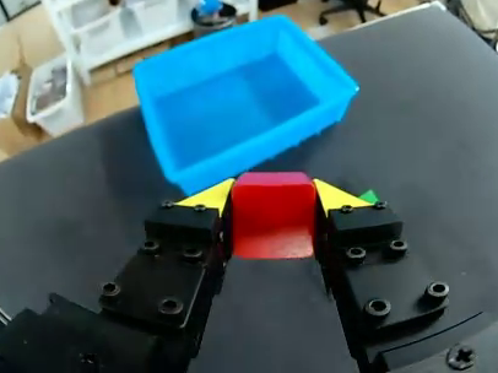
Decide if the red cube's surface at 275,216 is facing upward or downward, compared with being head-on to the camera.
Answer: down
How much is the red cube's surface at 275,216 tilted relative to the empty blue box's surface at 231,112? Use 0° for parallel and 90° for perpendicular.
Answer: 26°
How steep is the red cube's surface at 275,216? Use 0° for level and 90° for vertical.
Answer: 27°
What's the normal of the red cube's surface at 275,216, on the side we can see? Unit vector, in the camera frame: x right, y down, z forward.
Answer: (-0.08, 0.14, -0.99)
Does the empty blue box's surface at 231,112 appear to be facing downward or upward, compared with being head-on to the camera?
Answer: up
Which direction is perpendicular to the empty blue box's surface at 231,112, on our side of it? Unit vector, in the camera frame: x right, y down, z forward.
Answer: (-0.01, -0.30, -0.95)
